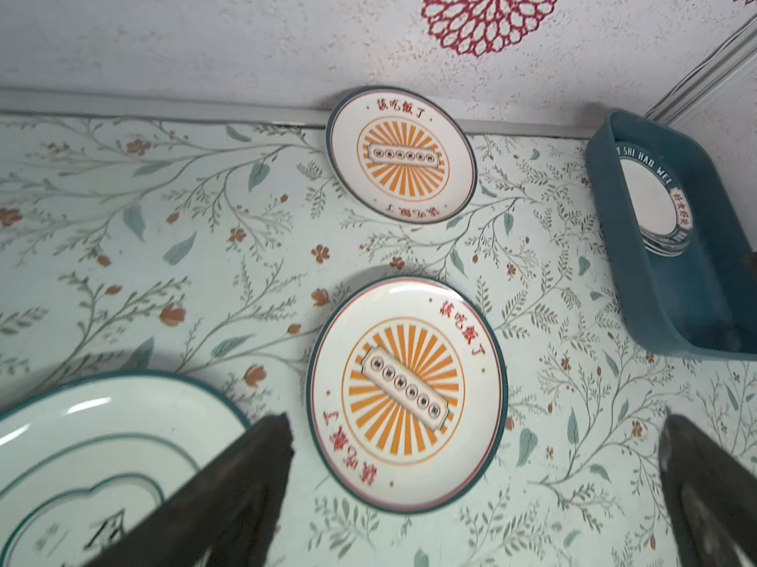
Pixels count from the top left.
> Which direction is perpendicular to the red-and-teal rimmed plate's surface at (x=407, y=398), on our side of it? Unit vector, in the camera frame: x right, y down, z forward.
(0.25, -0.35, -0.90)
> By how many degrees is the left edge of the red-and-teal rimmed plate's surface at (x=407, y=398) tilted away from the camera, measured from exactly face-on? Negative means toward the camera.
-18
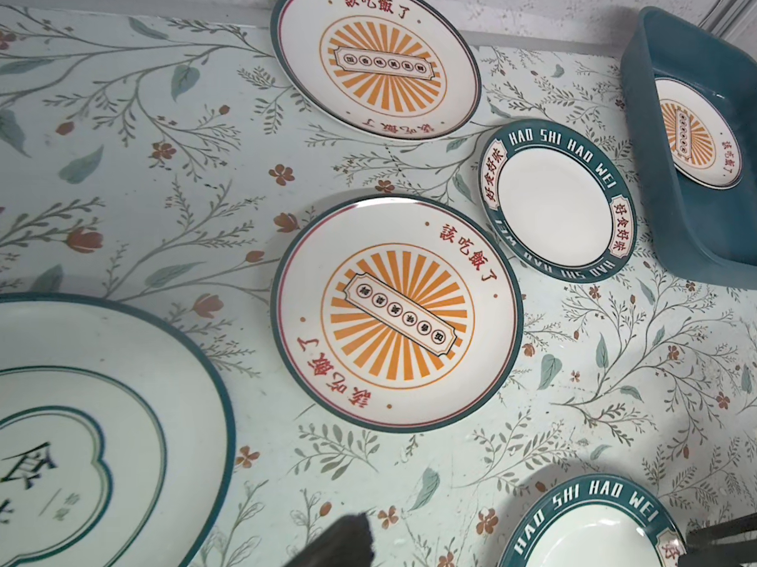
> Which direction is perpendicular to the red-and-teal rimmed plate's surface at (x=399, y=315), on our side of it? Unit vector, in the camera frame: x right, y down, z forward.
(0.09, -0.41, -0.91)
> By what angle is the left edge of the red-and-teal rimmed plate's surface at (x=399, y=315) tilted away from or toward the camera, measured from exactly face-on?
8° toward the camera
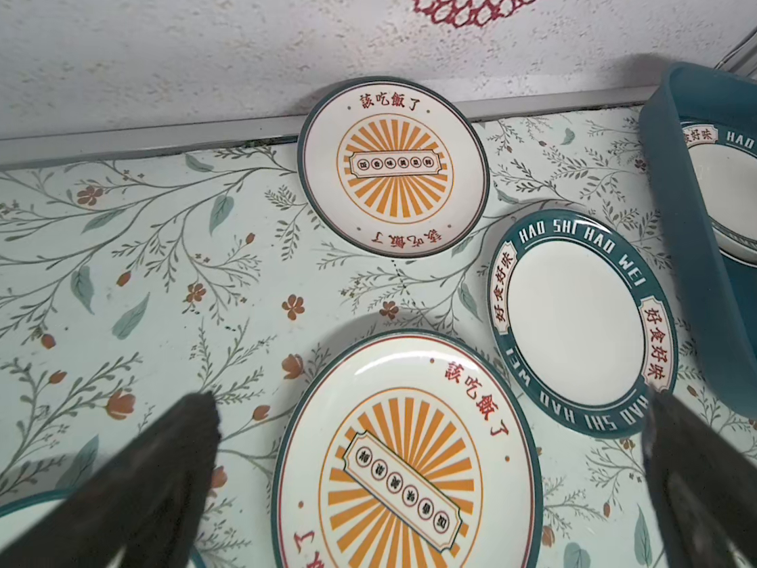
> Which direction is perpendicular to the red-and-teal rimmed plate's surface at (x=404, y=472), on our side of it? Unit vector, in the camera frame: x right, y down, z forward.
(0.18, -0.29, -0.94)
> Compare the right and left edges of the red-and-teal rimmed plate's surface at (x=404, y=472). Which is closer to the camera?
The left edge
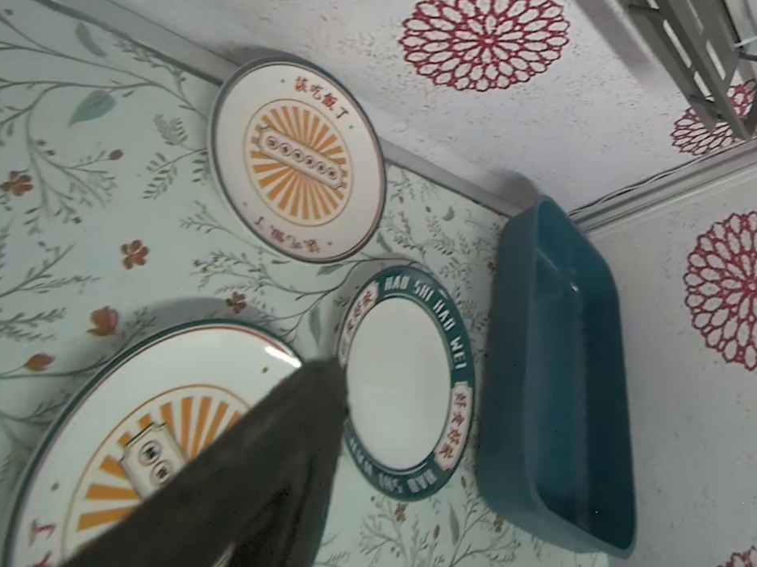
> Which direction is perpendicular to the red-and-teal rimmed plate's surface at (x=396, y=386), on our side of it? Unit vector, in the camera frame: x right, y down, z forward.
(0.71, -0.22, -0.67)
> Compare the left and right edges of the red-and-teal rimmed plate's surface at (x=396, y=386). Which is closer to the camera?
The left edge
